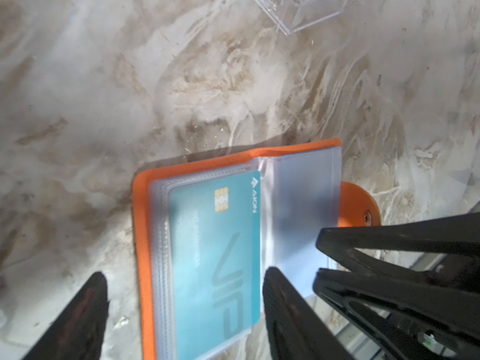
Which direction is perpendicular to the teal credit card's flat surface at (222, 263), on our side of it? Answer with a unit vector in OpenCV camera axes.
(0.63, 0.24, -0.74)
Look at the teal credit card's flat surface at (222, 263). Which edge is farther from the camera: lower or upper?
the lower edge
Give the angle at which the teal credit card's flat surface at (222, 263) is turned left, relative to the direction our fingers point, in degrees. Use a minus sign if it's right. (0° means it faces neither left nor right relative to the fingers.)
-28
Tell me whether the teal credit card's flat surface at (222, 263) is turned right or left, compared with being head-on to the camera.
right
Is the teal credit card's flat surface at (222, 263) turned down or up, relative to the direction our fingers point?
up
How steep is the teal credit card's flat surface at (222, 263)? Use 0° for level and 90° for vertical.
3 degrees
